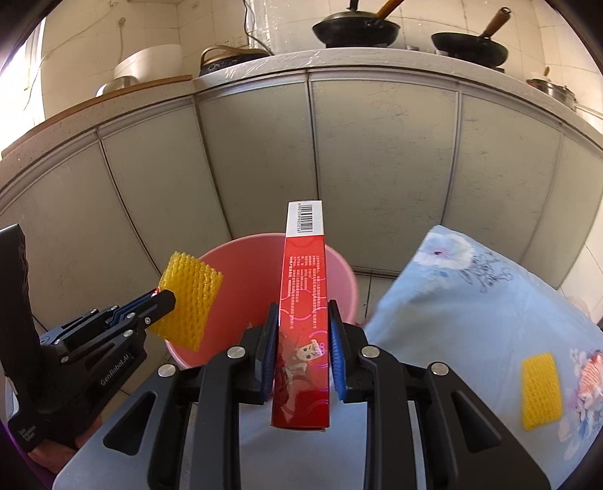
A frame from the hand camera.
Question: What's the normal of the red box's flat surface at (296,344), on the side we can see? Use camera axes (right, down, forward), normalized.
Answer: (-0.12, -0.67, -0.74)

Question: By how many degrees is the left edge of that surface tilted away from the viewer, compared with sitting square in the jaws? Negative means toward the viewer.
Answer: 7

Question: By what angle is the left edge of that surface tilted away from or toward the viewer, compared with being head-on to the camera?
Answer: Away by 8°.

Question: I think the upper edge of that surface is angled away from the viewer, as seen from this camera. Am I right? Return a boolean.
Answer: True

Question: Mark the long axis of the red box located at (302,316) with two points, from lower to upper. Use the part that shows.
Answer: (301,430) and (303,200)

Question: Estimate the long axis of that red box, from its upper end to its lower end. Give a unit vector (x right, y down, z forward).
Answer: (-0.01, 0.74, -0.68)

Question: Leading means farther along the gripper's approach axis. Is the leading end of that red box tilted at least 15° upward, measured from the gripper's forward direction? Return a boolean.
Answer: True

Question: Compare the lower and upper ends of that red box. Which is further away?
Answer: Upper.

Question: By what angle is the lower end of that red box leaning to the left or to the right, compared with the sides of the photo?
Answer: 0°.

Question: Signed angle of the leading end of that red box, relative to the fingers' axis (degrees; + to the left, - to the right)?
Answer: 0

